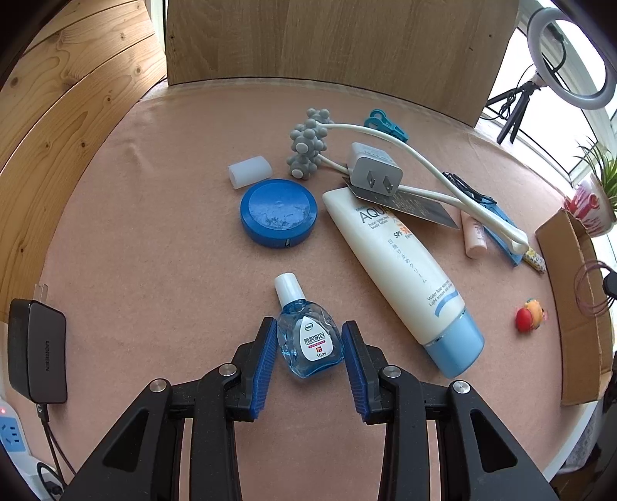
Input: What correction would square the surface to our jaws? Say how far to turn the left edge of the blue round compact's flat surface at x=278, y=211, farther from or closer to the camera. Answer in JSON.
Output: {"turn": "farther", "degrees": 10}
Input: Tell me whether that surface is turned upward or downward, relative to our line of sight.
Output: up
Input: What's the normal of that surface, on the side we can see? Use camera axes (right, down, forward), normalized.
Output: x=0.18, y=-0.45, z=-0.87
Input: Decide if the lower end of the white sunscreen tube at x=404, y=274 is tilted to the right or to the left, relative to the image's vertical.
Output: right
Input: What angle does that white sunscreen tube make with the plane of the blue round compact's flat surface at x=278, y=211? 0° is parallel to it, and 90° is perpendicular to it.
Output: 5°
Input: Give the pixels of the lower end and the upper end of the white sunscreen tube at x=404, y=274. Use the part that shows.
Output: x=468, y=367 and x=331, y=186
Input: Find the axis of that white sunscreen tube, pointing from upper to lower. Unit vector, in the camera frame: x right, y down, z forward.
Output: x=0.53, y=0.76, z=-0.39
